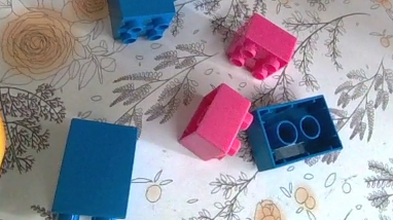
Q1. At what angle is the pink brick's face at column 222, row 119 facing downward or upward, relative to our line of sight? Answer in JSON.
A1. {"direction": "up", "degrees": 11}

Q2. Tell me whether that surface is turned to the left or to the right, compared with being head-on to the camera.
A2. Right.

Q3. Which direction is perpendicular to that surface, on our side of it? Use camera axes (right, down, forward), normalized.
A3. [0.28, -0.20, -0.94]

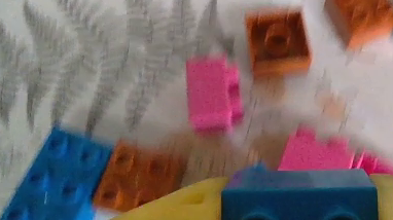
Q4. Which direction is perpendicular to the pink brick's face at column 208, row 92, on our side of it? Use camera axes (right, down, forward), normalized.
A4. [-0.17, -0.26, -0.95]

